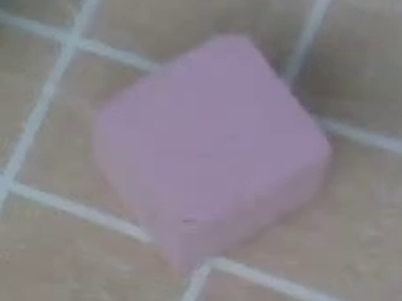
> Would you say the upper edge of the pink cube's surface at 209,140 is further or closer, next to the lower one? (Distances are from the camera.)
further
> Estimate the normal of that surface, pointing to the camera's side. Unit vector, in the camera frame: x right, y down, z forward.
(0.05, -0.32, -0.95)
